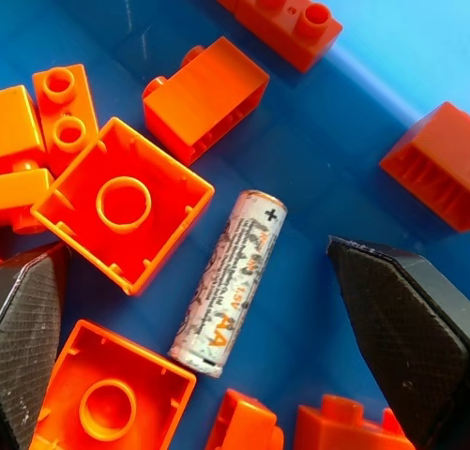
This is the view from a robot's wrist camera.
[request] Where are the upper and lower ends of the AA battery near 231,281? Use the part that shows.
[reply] 269,194 and 192,370
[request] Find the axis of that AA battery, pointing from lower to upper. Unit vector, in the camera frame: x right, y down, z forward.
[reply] [0.38, -0.86, 0.33]
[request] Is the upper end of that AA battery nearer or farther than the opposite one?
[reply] farther
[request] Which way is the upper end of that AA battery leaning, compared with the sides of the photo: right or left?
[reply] right
